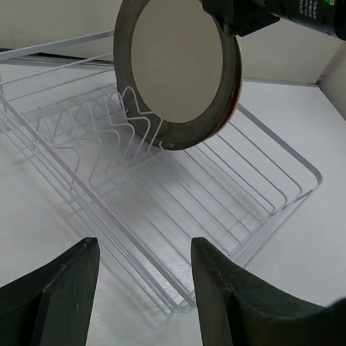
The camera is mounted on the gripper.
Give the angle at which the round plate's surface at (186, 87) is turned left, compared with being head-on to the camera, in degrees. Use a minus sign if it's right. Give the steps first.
Normal (right, down, forward): [-0.57, 0.30, -0.76]
Result: 33
